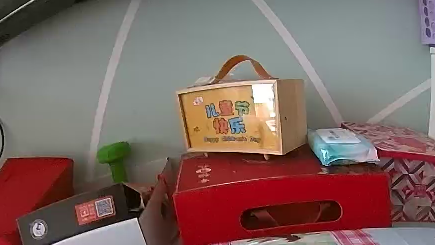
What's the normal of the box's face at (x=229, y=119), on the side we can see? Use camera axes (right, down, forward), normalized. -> x=-0.58, y=0.20, z=-0.79
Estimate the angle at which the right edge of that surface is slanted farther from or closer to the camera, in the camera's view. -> Closer by 34 degrees
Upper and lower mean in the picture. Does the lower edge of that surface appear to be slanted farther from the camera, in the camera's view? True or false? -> True
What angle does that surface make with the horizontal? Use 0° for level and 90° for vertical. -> 89 degrees
